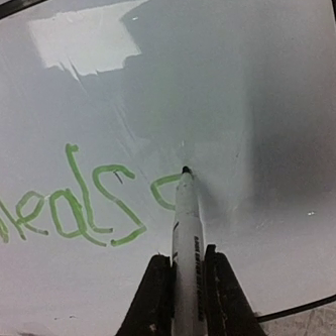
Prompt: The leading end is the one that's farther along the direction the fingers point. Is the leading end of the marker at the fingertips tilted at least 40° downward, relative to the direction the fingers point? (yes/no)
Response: No.

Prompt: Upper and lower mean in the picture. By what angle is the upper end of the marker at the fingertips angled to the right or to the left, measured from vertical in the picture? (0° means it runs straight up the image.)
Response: 1° left.

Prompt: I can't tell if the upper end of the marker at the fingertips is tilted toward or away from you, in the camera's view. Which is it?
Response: Away.

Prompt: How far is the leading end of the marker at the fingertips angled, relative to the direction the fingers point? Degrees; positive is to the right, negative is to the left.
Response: 0

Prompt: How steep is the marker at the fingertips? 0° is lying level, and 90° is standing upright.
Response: 43°.

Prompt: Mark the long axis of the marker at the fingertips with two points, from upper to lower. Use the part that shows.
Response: (186, 171) and (189, 335)

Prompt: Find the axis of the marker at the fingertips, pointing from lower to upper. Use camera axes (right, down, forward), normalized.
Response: x=0.04, y=-0.34, z=0.94

